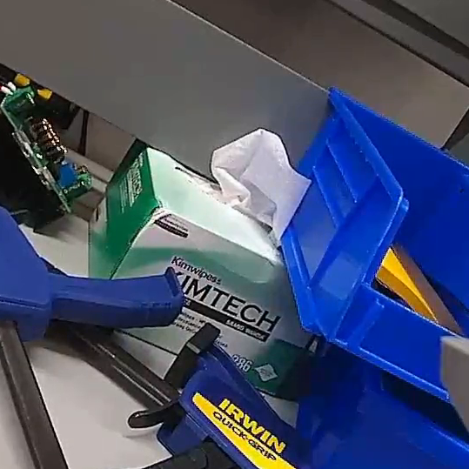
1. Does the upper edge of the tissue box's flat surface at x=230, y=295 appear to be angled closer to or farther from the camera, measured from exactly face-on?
closer
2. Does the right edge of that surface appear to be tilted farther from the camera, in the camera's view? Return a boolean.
true
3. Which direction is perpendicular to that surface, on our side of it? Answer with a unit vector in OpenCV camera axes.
(0.18, 0.38, -0.91)
